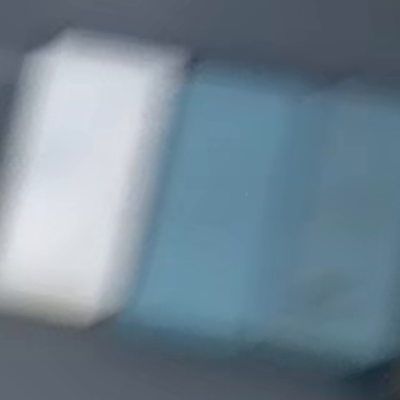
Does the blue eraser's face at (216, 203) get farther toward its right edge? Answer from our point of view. Yes.
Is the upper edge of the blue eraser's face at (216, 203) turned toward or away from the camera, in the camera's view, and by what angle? 27° away.
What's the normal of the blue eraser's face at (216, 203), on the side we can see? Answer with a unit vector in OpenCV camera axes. (0.23, -0.45, -0.87)
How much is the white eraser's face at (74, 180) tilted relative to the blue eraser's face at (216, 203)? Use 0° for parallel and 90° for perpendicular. 1°.
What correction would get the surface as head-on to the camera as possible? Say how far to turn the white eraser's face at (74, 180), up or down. Turn it 29° down.
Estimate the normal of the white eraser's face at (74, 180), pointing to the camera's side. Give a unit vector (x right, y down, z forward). (0.24, -0.45, -0.86)
